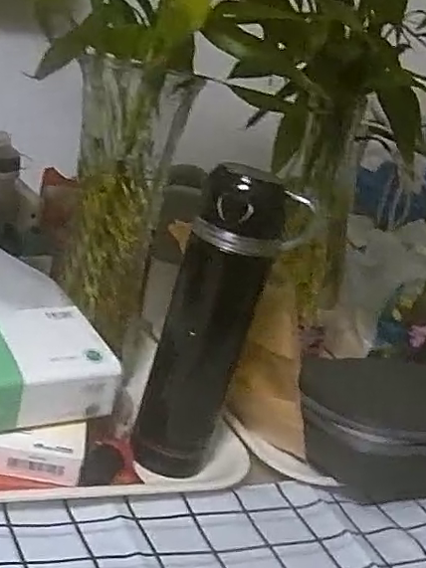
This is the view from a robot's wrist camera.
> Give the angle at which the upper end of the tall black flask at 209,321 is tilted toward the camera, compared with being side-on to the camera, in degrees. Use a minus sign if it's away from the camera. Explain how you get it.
Ends: upper 261,171; lower 154,472
Axis, lower to upper (right, down, forward): x=0.32, y=-0.90, z=-0.30
Result: 21
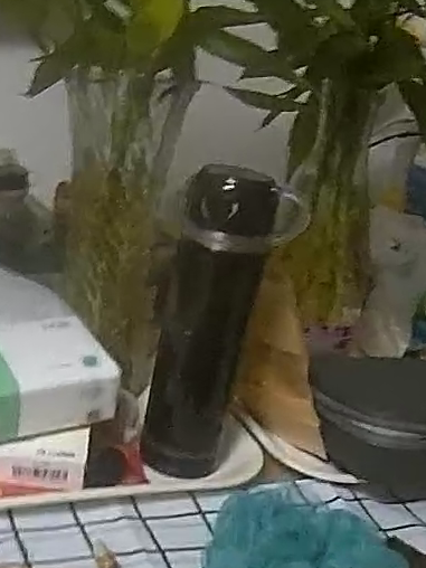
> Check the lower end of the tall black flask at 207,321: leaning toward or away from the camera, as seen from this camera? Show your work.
Ends: lower 168,475; upper 245,169
Axis, upper to lower (right, down, forward): x=-0.23, y=0.92, z=0.30
Result: away from the camera
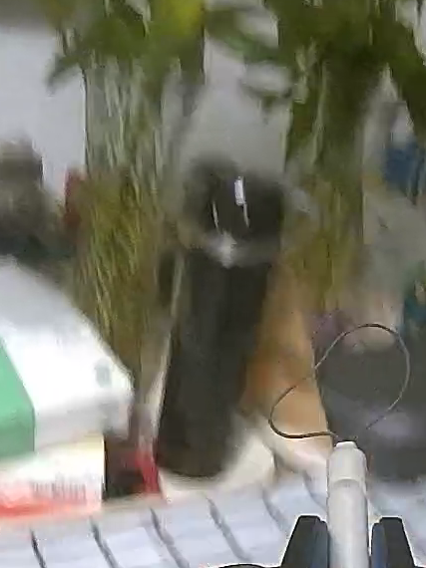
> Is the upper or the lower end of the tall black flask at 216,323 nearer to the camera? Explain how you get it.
Ends: lower 190,477; upper 246,170
Axis, upper to lower (right, down, forward): x=-0.17, y=0.92, z=0.34
Result: the upper end
